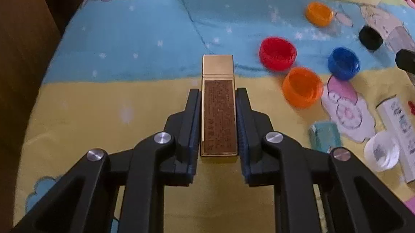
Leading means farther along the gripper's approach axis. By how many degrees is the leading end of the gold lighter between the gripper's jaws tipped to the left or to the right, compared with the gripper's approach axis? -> To the left by 1°
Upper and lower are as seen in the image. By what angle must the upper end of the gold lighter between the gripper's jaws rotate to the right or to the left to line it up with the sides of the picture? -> Turn it to the right by 1°
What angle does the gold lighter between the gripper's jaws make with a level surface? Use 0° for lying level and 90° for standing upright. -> 5°
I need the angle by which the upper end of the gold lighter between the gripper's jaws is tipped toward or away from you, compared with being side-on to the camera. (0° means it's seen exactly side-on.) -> Away from me by 23°
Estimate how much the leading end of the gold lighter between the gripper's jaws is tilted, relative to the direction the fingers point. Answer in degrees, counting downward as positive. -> -35
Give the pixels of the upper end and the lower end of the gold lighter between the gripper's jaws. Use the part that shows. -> (217,54) and (219,158)
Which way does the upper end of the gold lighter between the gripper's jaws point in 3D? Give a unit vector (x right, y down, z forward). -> x=0.01, y=-0.94, z=0.33
